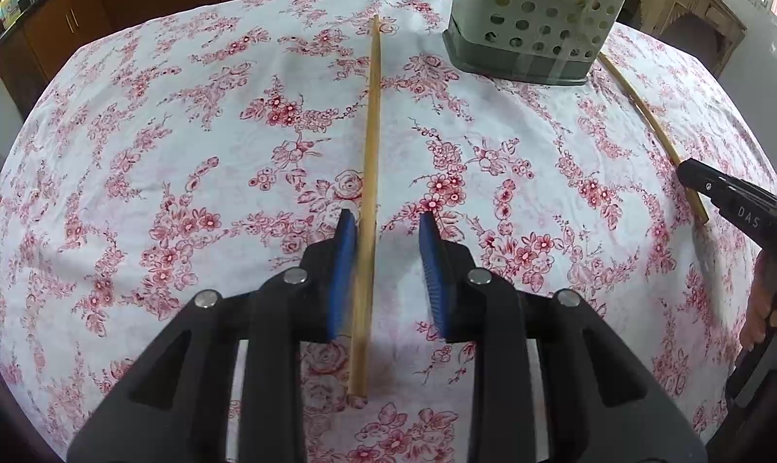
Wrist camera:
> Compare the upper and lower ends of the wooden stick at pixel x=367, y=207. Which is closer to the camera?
Lower.
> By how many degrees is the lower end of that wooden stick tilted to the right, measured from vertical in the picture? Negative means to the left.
-3
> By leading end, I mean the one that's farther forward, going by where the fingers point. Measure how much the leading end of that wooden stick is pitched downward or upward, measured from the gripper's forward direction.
Up by 34°.
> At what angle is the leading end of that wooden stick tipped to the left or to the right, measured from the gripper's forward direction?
Right by 1°.
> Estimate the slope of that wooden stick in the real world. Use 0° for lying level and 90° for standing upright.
2°.
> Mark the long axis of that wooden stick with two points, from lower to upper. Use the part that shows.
x=360, y=396 and x=380, y=15
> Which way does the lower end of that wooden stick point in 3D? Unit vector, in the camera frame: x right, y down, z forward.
x=-0.01, y=0.91, z=-0.42
